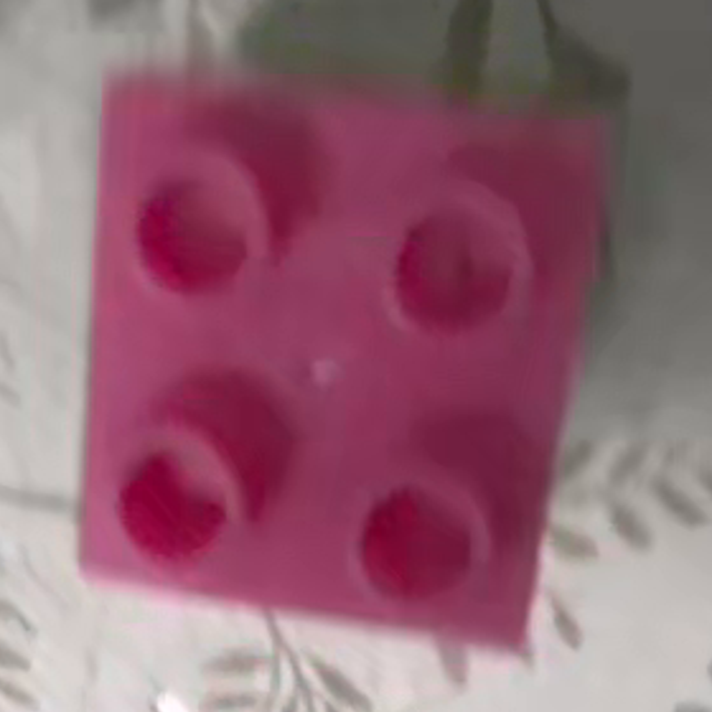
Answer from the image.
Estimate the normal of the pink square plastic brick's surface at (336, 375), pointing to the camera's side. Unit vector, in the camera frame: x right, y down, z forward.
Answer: (-0.12, 0.13, -0.98)
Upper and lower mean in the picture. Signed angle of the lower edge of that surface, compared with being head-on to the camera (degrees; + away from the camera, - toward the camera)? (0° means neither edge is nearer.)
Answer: 8
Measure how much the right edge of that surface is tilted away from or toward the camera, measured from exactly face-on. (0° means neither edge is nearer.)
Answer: 8 deg toward the camera.
